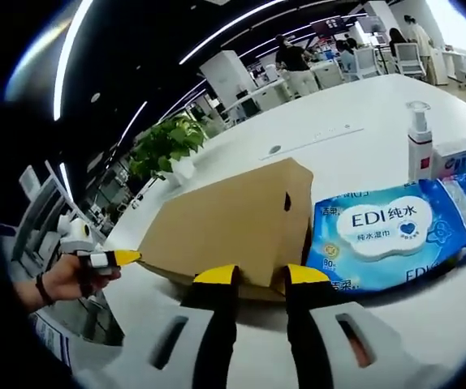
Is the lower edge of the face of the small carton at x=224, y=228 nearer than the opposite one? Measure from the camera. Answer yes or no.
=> Yes
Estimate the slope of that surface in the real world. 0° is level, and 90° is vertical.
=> 4 degrees
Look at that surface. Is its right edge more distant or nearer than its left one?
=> Nearer
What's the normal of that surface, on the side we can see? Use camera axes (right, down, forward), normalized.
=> [-0.57, -0.64, -0.51]
